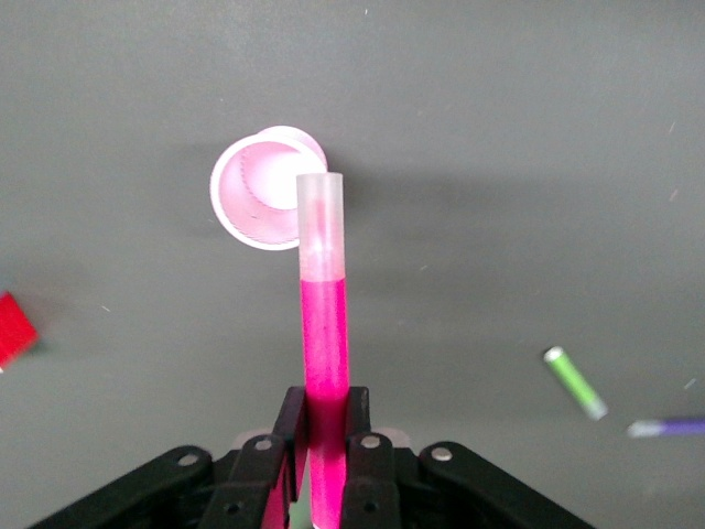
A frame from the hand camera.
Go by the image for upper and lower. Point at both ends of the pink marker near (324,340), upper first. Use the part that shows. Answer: (319,173) and (331,528)
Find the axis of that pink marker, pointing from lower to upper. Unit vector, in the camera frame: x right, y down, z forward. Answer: x=-0.02, y=-1.00, z=-0.10
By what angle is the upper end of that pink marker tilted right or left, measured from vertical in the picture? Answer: 2° left.
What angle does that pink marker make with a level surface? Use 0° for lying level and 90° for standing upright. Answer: 18°.
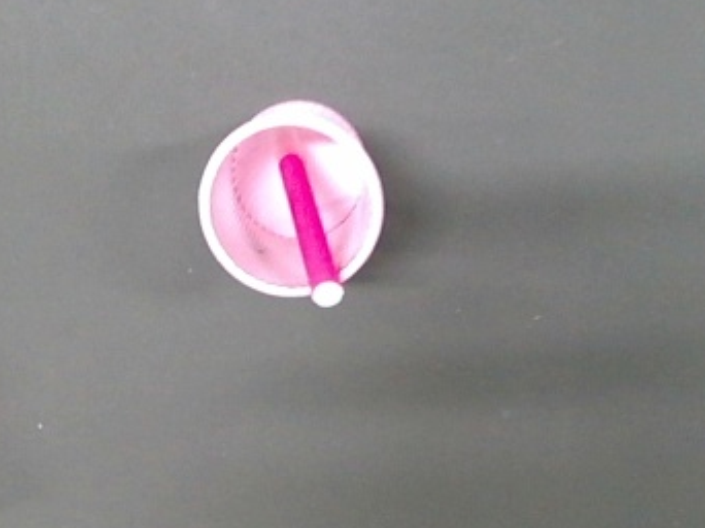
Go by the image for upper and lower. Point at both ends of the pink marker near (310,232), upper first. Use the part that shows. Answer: (288,154) and (331,306)
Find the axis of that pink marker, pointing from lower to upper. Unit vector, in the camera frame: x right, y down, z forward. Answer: x=-0.23, y=-0.74, z=0.63
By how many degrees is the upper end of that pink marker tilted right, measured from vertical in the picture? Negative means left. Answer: -16
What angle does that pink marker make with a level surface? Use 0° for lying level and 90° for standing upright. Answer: 55°.
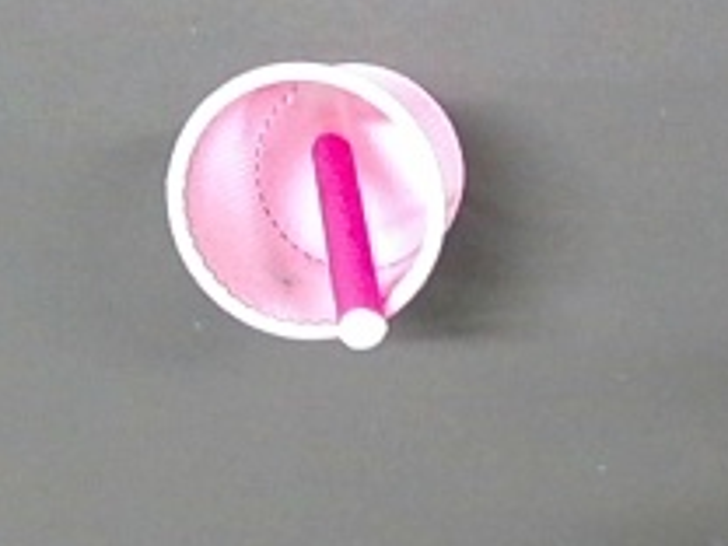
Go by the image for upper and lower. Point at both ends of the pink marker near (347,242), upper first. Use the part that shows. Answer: (329,133) and (365,349)
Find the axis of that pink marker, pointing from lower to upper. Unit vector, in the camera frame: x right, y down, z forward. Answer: x=-0.11, y=-0.67, z=0.73
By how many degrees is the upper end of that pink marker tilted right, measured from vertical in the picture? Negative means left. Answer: -10
